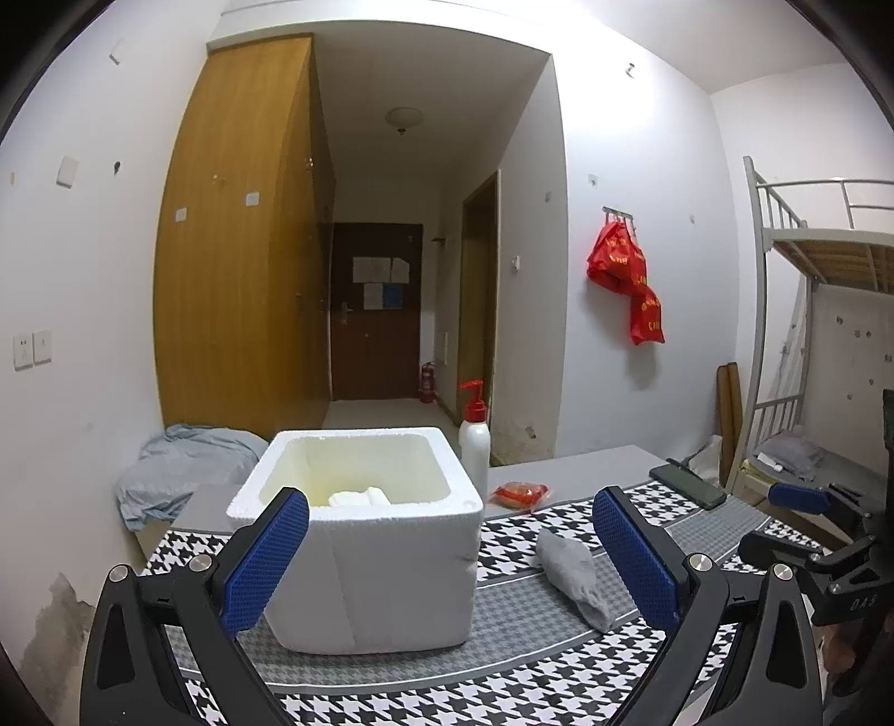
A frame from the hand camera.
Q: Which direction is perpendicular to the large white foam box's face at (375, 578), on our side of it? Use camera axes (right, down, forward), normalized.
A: [0.22, 0.15, -0.96]
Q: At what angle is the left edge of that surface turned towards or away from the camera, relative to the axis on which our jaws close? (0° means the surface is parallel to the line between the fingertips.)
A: 13 degrees towards
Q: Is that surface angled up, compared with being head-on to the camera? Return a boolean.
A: false
